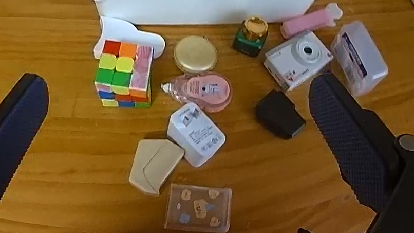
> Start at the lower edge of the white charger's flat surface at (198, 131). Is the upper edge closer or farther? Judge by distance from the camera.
farther
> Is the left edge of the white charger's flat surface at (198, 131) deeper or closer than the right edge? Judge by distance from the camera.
closer
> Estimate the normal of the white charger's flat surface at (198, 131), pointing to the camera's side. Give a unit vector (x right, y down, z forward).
[0.17, -0.34, -0.92]
